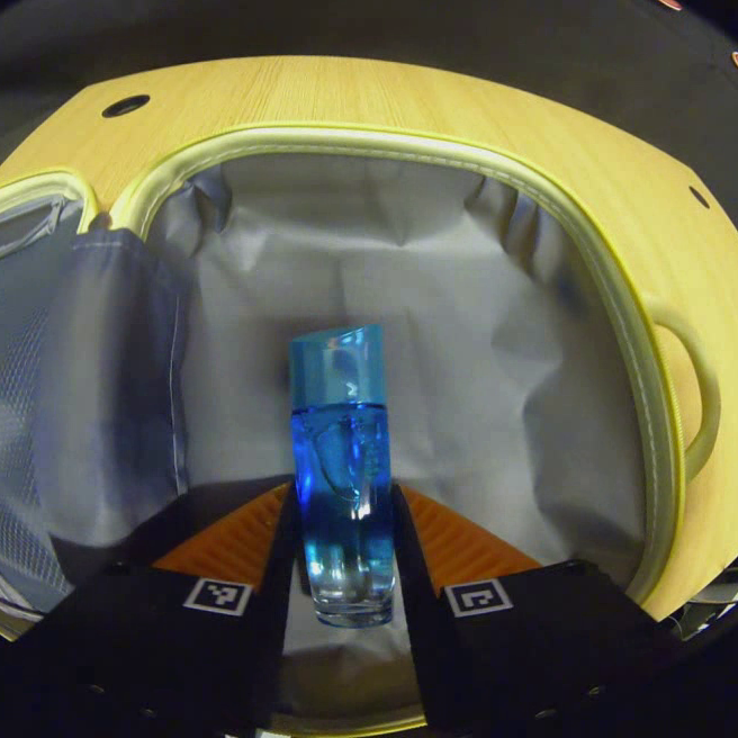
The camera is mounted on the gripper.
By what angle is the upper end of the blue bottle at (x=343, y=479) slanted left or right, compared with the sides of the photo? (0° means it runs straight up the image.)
5 deg left

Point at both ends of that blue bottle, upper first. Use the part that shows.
(x=331, y=327) and (x=356, y=628)

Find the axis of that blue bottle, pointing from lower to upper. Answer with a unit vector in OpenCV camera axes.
(-0.07, -0.99, 0.08)

